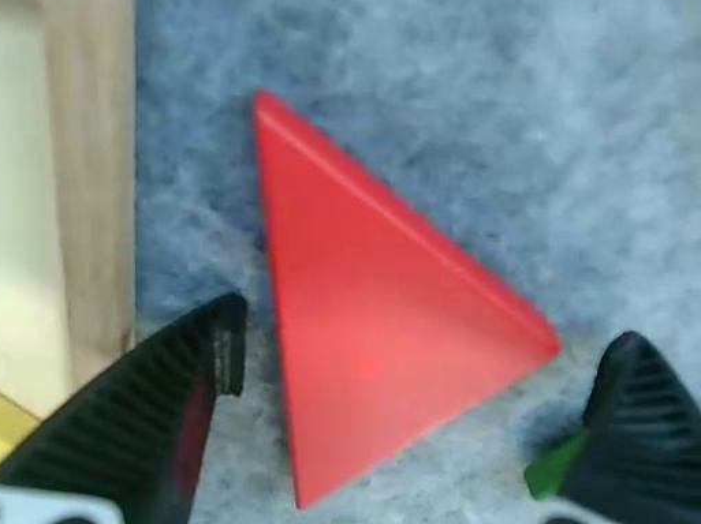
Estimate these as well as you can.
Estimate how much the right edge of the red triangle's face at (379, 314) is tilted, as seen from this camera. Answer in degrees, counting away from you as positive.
6
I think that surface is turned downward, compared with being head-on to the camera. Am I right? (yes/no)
Yes.
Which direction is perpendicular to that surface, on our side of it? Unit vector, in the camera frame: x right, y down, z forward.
[0.05, 0.61, -0.79]
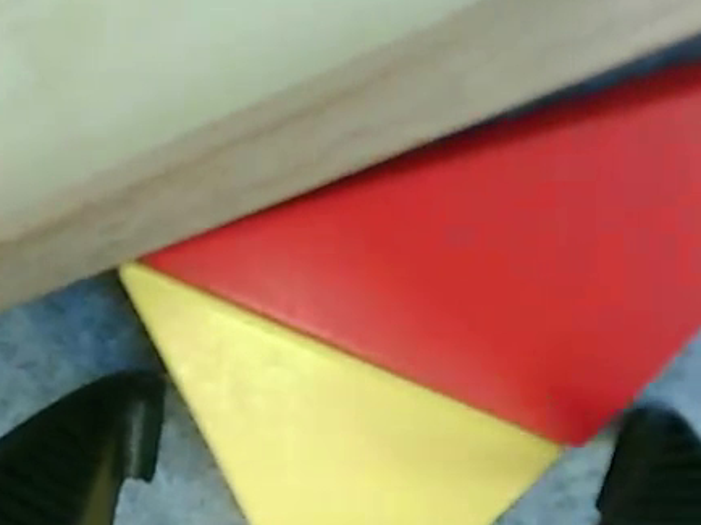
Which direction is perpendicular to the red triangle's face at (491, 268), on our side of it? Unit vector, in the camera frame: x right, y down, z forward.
[0.10, 0.47, -0.88]
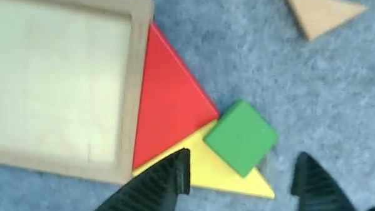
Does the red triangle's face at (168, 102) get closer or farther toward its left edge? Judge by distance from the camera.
Farther.
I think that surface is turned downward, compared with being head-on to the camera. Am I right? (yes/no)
Yes.
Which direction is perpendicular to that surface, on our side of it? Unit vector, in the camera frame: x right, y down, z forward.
[-0.13, 0.33, -0.94]
